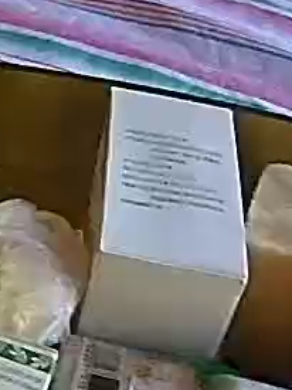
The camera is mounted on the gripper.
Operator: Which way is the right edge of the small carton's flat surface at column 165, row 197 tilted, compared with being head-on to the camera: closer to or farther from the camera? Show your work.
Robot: Normal (right, down, forward): x=0.20, y=-0.76, z=-0.62
Result: farther
